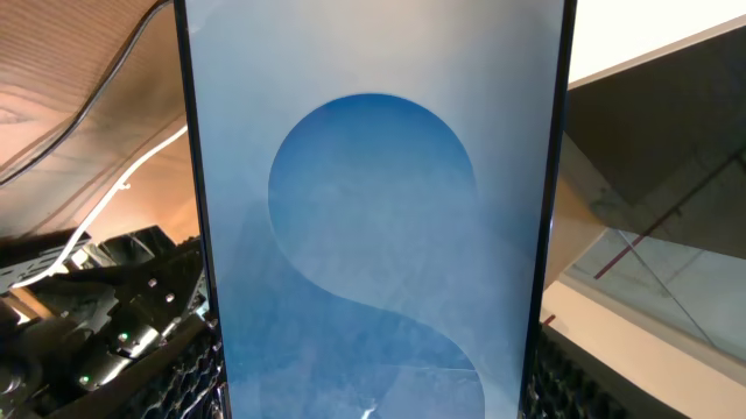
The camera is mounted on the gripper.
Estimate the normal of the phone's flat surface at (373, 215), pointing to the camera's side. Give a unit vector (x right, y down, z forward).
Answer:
x=0.00, y=0.22, z=-0.97
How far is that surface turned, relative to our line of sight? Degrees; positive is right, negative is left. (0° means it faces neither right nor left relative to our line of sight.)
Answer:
0
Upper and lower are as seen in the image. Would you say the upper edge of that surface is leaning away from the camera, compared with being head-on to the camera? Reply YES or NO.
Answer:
NO
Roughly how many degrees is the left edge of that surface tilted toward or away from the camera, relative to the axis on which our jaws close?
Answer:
0°
